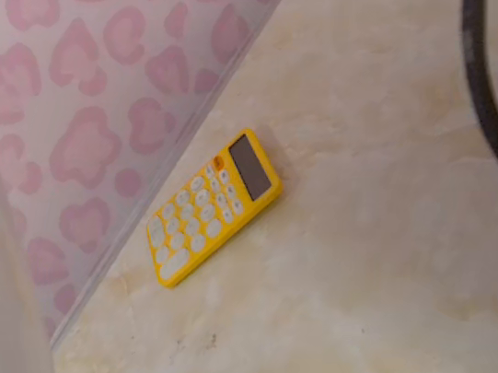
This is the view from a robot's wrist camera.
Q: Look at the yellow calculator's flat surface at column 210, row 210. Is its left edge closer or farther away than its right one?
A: Farther away.
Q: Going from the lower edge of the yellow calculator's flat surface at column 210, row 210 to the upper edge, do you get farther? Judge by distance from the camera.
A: Yep.
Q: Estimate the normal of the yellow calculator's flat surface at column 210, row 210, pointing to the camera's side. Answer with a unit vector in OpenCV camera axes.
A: [-0.60, -0.45, -0.66]
